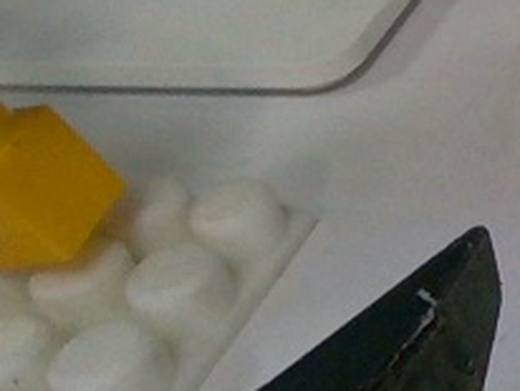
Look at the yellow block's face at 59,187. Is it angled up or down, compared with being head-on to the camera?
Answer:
Up
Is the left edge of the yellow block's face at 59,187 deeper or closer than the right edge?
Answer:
Closer
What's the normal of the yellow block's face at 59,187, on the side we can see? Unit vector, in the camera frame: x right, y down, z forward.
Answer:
(0.75, -0.23, -0.62)
